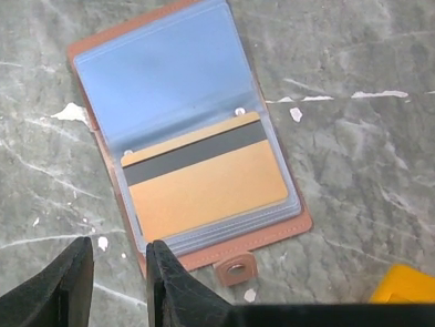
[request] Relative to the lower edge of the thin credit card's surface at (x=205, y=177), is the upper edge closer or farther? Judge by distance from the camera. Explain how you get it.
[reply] Normal (right, down, forward): x=0.00, y=-0.21, z=-0.98
Result: Farther
